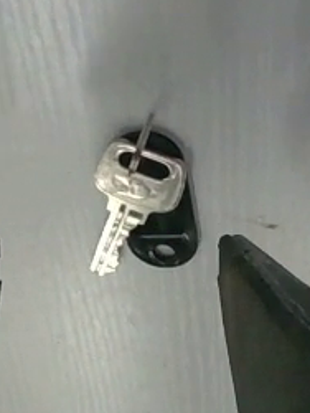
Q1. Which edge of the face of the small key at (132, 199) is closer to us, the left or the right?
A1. Right

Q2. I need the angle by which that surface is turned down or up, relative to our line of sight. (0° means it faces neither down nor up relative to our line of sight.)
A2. 39° down

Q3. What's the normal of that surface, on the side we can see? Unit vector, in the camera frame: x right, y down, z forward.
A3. (-0.19, 0.62, -0.76)

